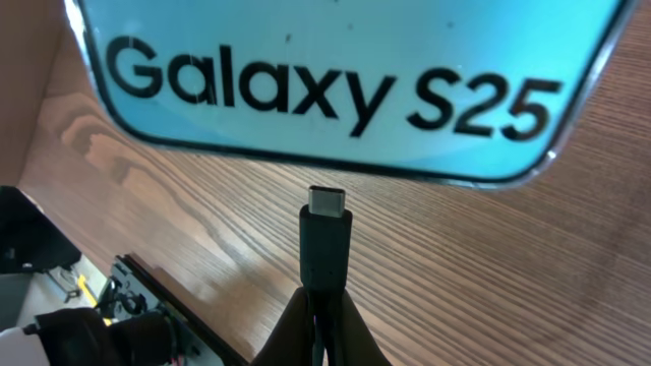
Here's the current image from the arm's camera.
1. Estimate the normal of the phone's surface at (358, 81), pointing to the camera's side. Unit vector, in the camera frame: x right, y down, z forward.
x=-0.10, y=0.46, z=-0.88
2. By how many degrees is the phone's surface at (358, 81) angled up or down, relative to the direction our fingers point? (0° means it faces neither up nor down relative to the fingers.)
3° down.
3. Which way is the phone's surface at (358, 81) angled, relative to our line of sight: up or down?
Down.
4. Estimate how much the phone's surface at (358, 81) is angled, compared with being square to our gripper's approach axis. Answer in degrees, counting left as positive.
6
